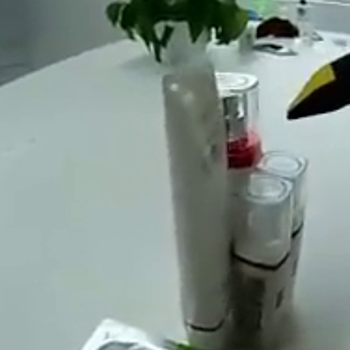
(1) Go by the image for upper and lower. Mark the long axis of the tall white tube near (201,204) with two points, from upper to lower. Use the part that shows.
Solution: (189,61) and (208,349)
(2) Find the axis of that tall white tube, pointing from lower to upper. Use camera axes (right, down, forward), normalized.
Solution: [-0.09, -0.89, -0.44]
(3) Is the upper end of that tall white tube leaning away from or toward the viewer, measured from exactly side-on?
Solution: toward
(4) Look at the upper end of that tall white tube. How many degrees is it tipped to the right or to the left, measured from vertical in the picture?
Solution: left by 4 degrees
